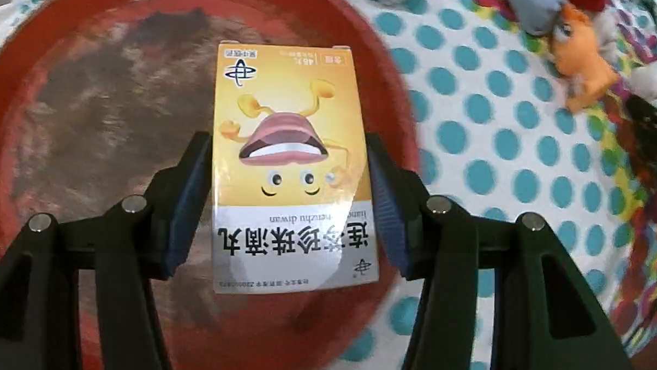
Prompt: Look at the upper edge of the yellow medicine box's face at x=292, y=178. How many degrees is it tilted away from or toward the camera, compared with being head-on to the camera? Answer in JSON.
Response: {"direction": "away", "degrees": 5}

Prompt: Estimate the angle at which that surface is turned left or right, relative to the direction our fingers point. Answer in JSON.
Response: {"direction": "right", "degrees": 2}

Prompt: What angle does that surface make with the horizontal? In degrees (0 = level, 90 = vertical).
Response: 11°

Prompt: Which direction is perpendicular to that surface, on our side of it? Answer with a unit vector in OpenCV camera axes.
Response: x=0.16, y=-0.08, z=-0.98

